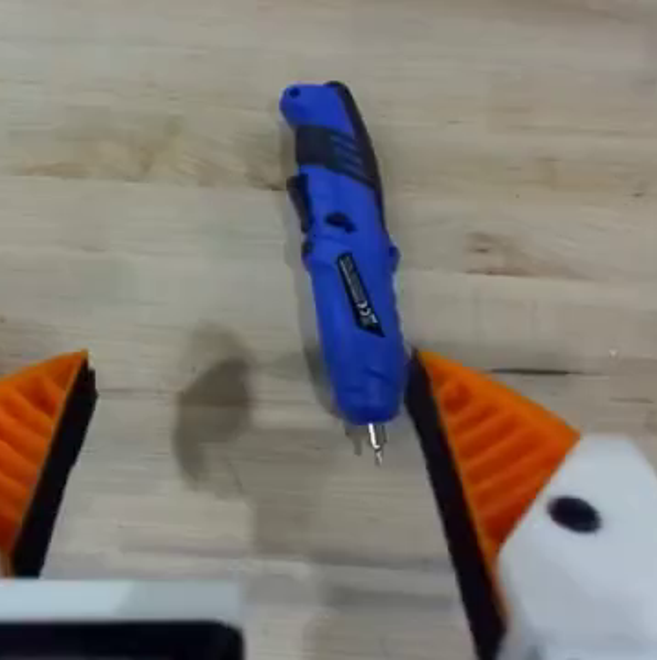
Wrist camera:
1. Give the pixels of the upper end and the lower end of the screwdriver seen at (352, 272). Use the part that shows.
(322, 78) and (381, 462)
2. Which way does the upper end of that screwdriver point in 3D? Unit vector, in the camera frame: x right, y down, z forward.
[-0.14, -0.98, 0.12]
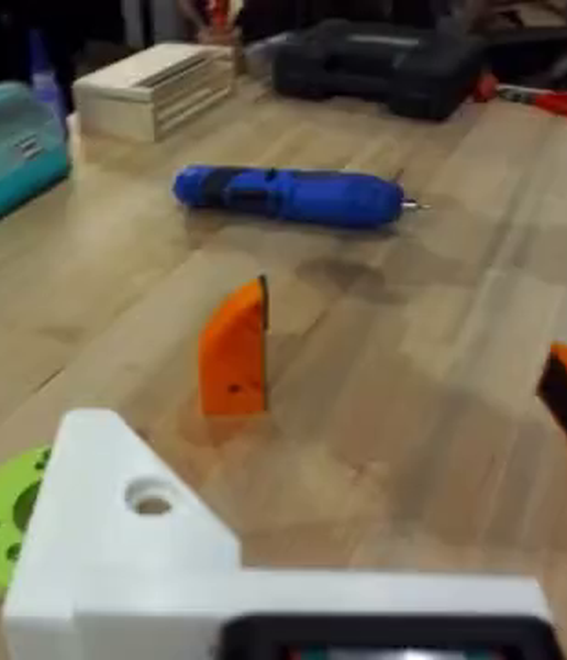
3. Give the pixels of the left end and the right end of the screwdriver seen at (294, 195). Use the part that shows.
(173, 184) and (419, 206)
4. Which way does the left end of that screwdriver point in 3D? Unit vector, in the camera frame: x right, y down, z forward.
[-0.97, -0.15, 0.21]
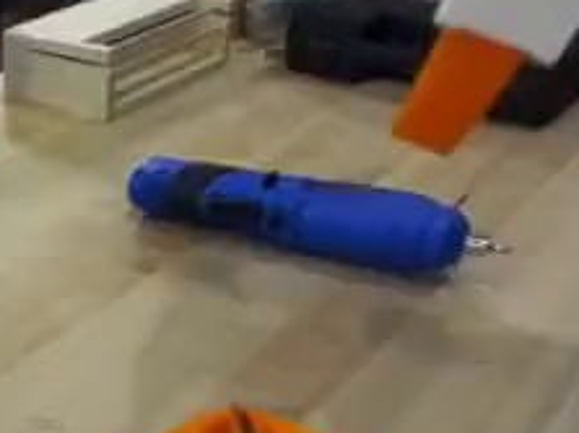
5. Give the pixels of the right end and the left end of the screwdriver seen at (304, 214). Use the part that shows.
(496, 252) and (129, 180)
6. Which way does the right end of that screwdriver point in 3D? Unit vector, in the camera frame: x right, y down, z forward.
[0.95, 0.22, -0.22]
